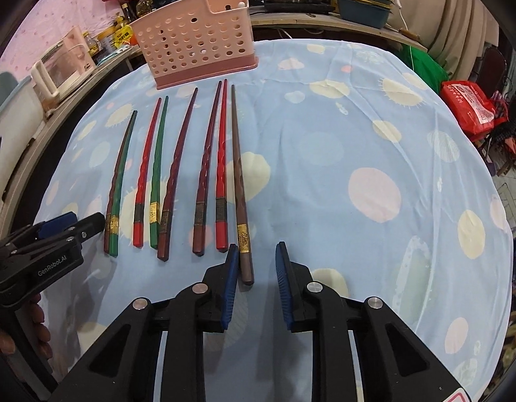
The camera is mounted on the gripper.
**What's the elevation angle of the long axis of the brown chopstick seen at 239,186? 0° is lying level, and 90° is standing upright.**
1°.

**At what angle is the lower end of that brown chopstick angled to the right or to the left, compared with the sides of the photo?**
4° to the right.

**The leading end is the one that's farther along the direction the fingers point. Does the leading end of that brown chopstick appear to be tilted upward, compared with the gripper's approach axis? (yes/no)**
Yes.

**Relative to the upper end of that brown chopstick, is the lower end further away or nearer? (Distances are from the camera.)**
Nearer.

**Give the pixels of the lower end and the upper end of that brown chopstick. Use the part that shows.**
248,287 and 233,85

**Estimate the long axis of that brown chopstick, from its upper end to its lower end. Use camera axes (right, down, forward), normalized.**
(0.12, 0.85, -0.52)

